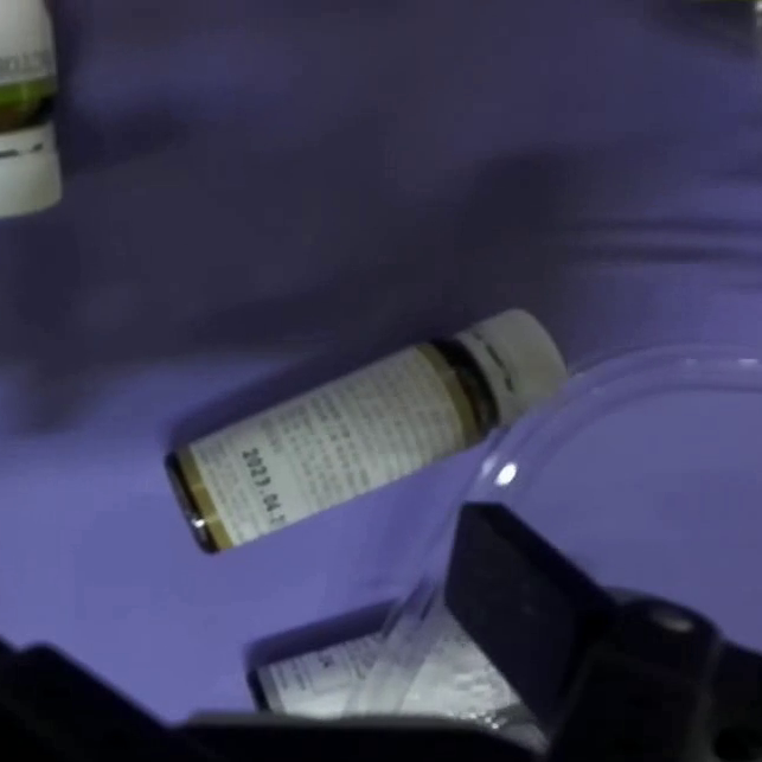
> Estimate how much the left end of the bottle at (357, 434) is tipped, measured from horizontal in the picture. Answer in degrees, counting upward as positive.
-24
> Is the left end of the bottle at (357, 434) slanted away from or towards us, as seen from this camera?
Towards us.
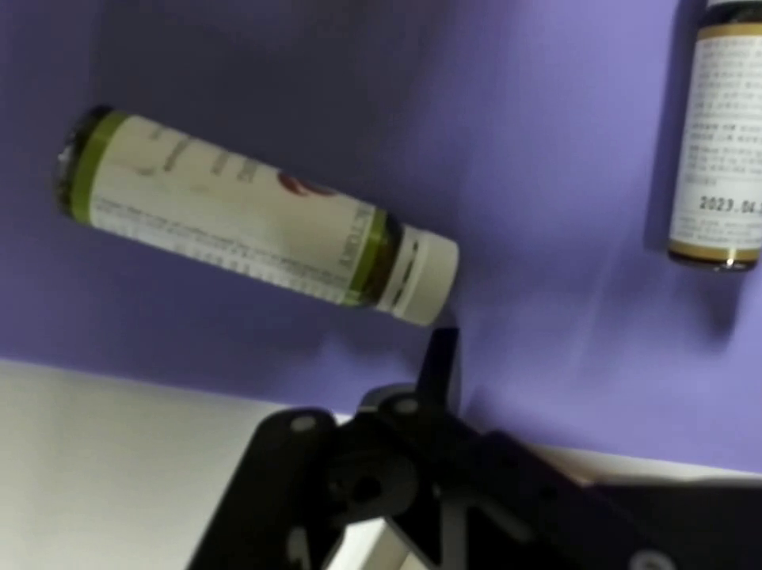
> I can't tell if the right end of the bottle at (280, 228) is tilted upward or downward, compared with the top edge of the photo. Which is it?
Downward.
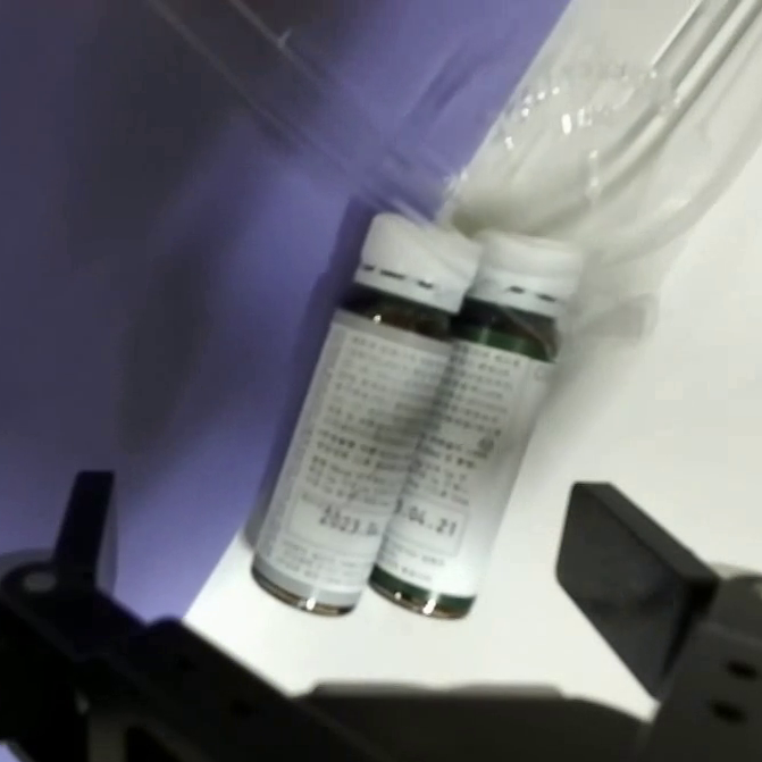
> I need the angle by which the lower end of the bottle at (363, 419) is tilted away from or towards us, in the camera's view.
6° away from us.
